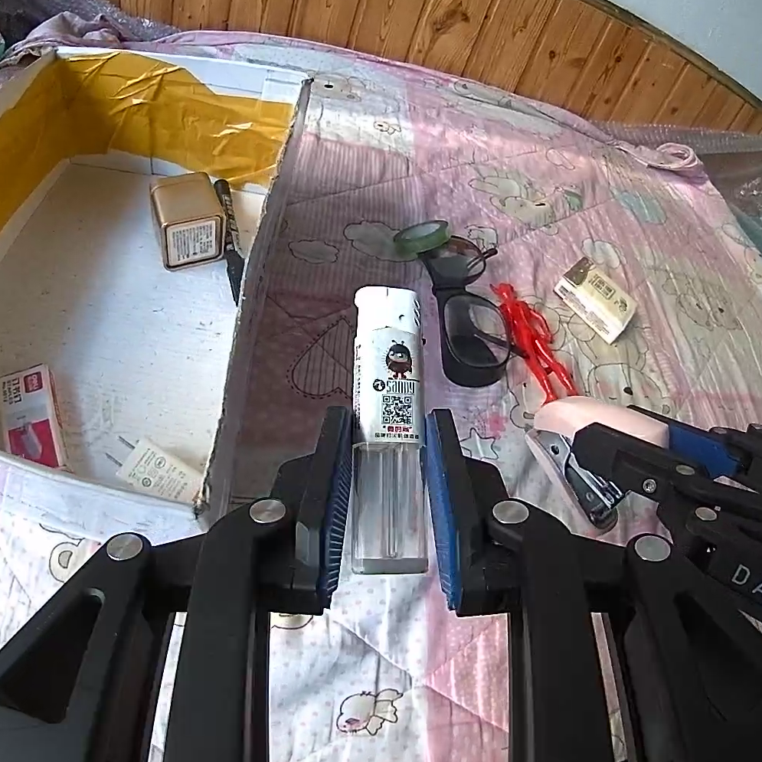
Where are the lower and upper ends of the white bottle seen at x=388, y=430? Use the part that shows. x=390, y=573 and x=386, y=286
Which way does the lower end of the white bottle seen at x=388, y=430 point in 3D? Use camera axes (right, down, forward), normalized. (0.01, 0.96, -0.27)
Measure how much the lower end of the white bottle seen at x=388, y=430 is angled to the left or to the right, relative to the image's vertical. 1° right
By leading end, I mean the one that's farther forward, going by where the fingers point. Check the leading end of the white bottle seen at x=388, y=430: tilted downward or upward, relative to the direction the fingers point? Up
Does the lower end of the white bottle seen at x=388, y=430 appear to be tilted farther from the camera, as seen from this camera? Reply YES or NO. NO
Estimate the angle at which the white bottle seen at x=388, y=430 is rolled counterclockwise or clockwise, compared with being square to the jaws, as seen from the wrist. 1° CCW
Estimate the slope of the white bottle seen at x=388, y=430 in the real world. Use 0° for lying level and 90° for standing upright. 14°
